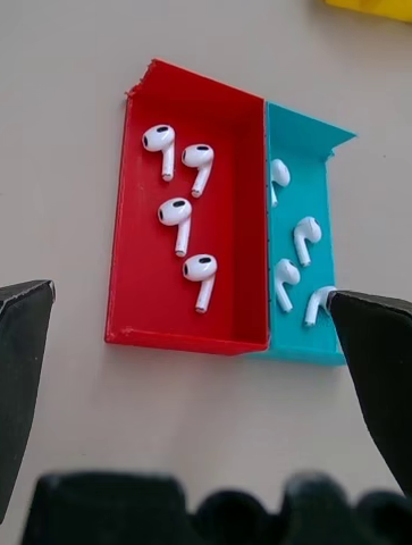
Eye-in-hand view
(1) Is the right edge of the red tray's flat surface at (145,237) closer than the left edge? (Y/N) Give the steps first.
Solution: Normal (right, down, forward): (0.46, -0.26, -0.85)
Result: N
